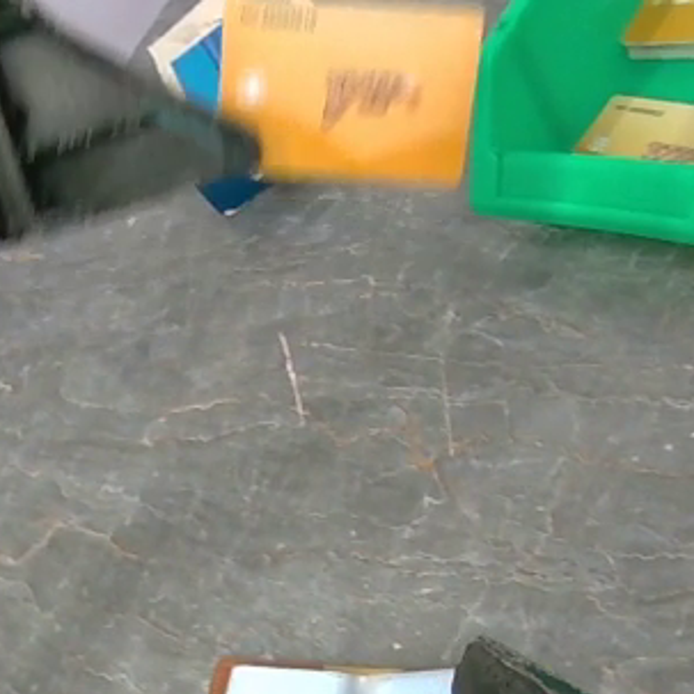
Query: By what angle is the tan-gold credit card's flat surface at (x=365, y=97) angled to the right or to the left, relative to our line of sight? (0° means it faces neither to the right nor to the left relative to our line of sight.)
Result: 6° to the left
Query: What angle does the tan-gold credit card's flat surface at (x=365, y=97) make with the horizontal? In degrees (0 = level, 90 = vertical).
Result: 51°
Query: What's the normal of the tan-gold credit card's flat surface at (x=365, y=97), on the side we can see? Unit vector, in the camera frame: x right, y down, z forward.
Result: [-0.11, 0.18, -0.98]
